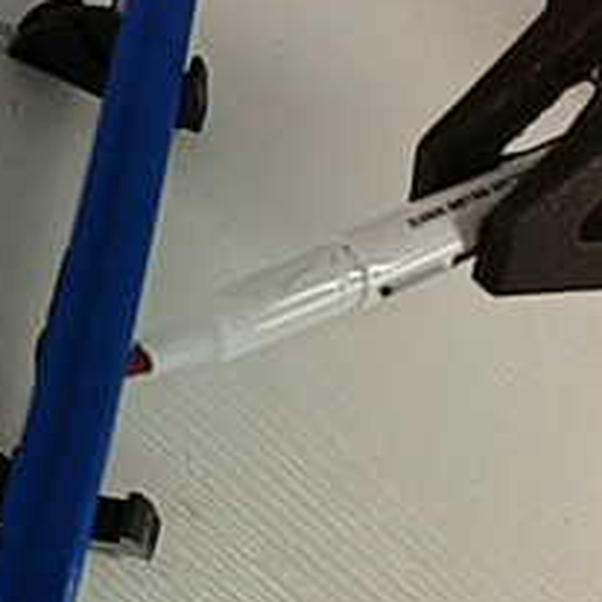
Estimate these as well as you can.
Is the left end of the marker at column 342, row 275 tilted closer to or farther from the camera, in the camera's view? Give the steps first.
Ends: left column 127, row 374; right column 554, row 169
Axis, right to left (right, down, forward): [-0.82, 0.38, -0.42]
Result: Closer to the camera
